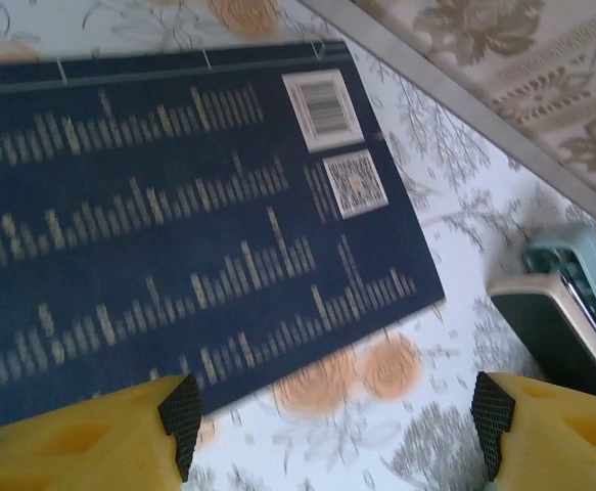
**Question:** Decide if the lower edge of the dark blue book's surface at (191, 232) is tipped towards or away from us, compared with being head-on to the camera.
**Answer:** towards

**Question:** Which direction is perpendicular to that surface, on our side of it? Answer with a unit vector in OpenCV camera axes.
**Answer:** (0.37, -0.14, -0.92)

